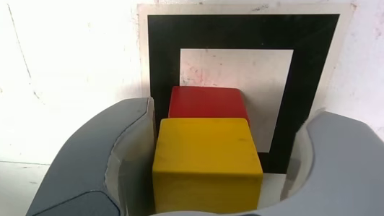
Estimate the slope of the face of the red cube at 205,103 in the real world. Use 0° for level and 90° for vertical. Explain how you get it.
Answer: Normal (right, down, forward): [0.06, -0.84, -0.54]
Up: [0.00, 0.48, -0.88]
Result: 86 degrees
